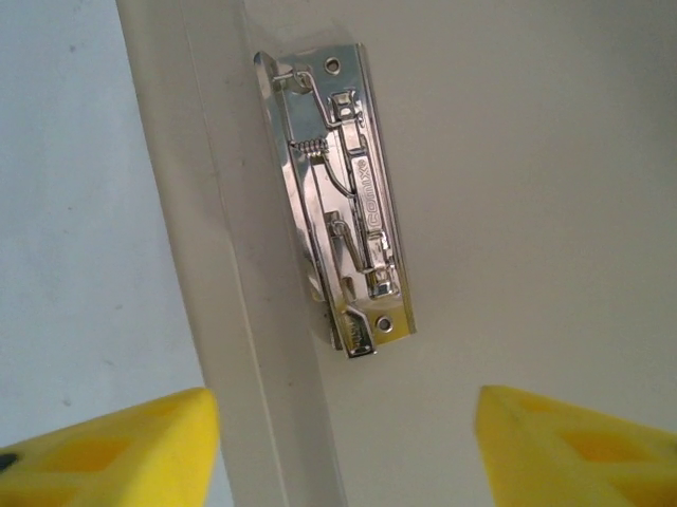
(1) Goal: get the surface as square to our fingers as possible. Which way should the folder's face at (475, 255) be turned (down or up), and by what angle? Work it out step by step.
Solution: Normal (right, down, forward): x=0.08, y=0.03, z=-1.00
Fingers: x=0.01, y=-0.43, z=0.90
Result: turn it down by 24 degrees
